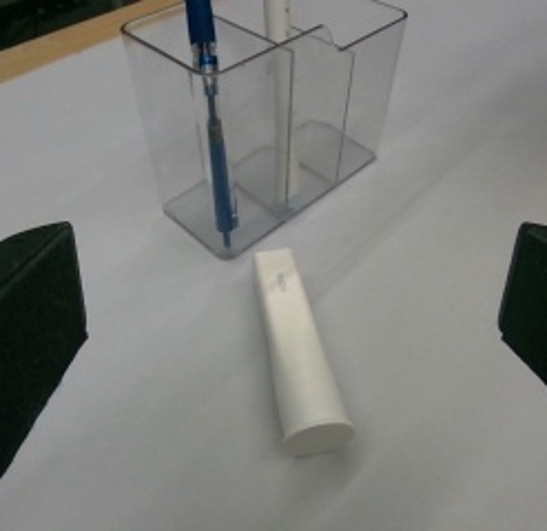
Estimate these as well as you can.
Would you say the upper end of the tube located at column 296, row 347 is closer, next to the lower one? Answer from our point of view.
No
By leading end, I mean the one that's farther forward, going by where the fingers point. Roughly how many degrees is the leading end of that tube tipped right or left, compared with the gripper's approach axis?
10 degrees left
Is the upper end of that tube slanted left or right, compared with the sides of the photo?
Left
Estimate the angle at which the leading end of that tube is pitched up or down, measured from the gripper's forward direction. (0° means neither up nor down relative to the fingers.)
29 degrees up
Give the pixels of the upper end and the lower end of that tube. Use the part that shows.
column 271, row 249 and column 322, row 452
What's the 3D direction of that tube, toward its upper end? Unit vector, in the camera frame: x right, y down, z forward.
x=-0.18, y=-0.71, z=0.68
